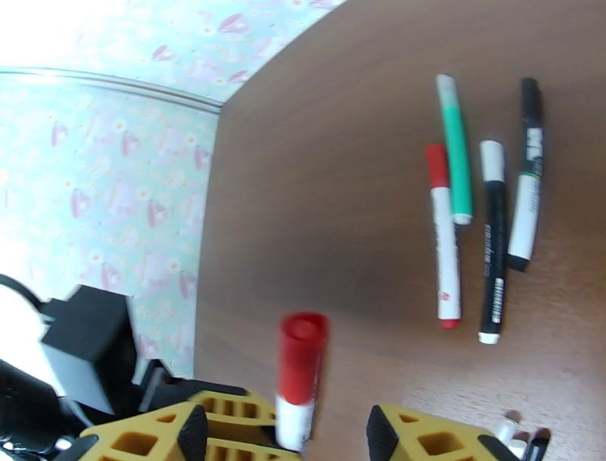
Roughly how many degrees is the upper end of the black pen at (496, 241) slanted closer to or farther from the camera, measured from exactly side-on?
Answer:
Farther by 9°.
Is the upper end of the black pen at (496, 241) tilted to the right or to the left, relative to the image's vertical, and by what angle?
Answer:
0°.
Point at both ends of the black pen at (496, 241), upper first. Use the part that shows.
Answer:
(489, 140) and (488, 343)
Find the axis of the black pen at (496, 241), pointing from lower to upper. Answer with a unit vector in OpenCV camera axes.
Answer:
[0.08, -0.99, 0.14]
